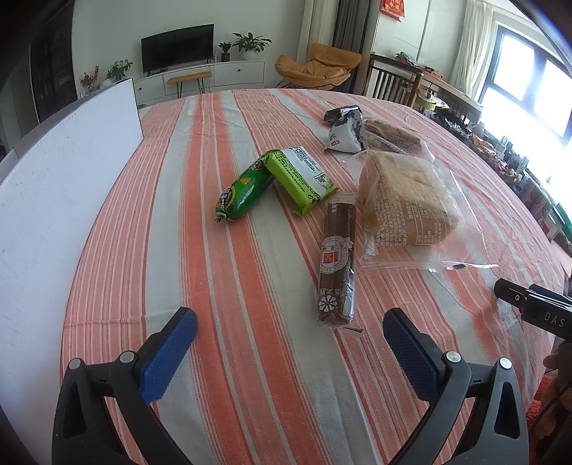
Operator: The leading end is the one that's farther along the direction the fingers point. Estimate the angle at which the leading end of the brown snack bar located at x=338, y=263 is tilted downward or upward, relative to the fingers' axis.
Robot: 34 deg upward
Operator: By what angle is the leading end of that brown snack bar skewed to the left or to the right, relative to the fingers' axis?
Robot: 14 deg to the right
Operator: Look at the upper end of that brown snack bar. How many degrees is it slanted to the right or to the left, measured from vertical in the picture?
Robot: 5 deg to the right
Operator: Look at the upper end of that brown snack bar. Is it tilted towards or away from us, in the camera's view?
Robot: away from us
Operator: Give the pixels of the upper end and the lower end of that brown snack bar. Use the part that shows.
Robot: x=342, y=201 and x=331, y=325
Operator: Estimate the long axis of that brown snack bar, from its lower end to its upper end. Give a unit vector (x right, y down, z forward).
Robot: (0.21, -0.70, 0.68)
